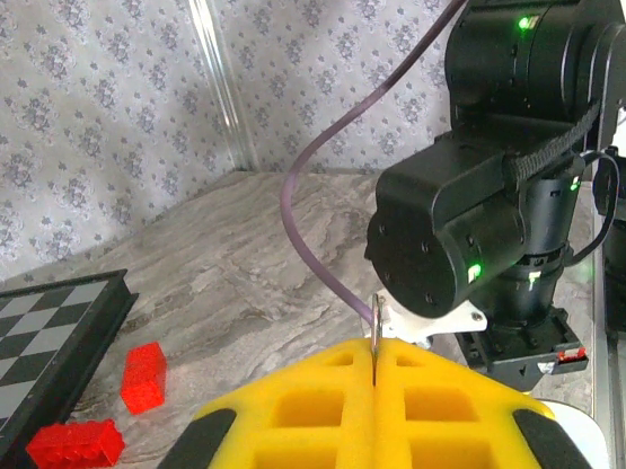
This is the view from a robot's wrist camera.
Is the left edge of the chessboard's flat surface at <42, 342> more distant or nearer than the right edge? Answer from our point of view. more distant
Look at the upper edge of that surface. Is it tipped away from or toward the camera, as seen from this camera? away
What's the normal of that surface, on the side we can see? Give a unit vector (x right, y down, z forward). (-0.21, -0.85, -0.48)
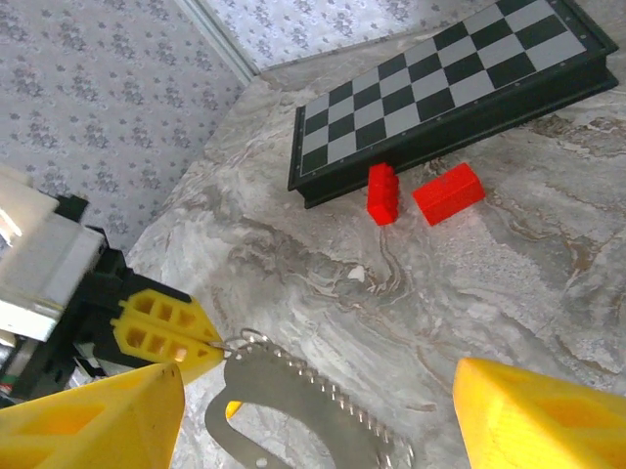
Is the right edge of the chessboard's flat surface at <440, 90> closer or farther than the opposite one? closer
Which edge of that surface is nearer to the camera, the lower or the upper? lower
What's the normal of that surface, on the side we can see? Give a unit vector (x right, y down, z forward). (-0.54, -0.53, -0.66)
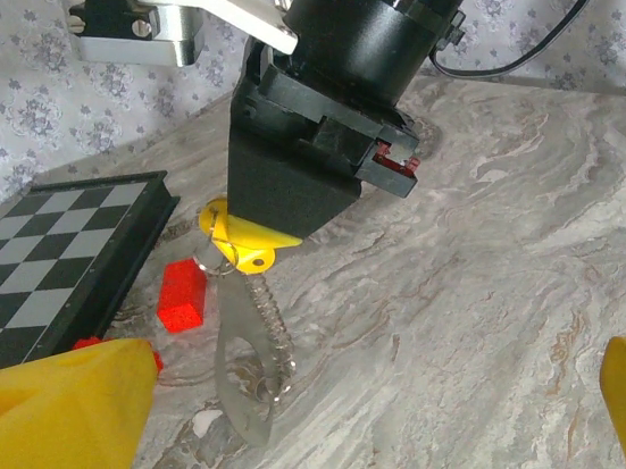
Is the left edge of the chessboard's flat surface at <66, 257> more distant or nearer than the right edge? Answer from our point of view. more distant
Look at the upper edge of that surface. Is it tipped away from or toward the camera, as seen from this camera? away
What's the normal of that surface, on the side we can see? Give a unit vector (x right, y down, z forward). (-0.22, -0.73, -0.65)
